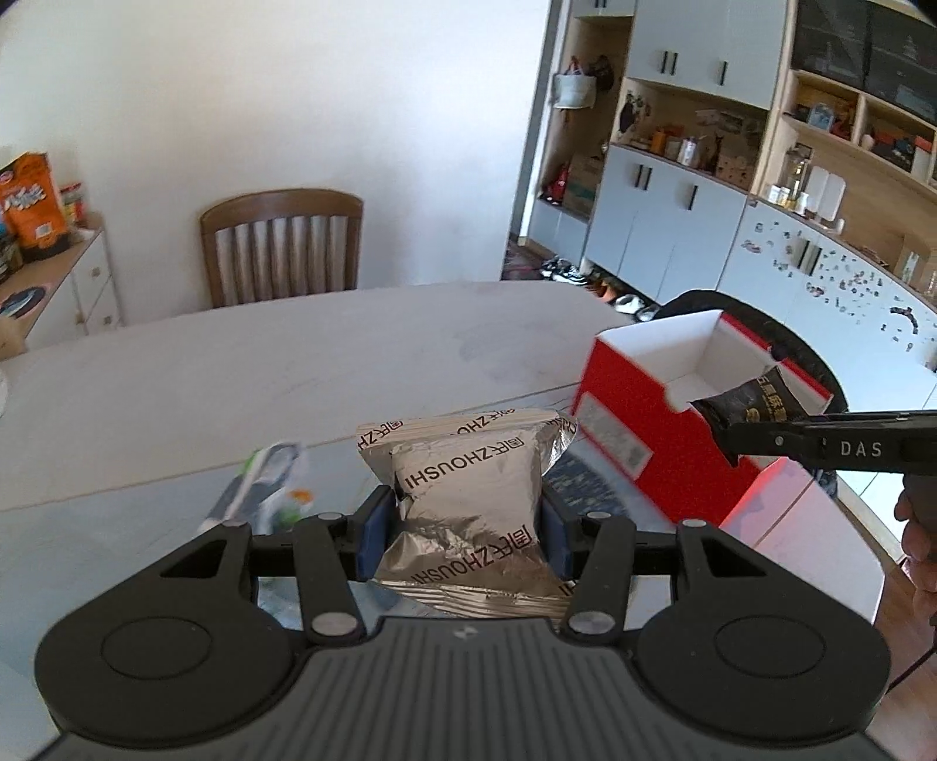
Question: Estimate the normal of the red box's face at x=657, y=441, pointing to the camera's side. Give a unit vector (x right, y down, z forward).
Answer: (-0.85, 0.20, -0.50)

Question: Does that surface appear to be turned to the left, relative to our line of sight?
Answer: Yes.

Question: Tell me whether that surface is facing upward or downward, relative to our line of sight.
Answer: Down.

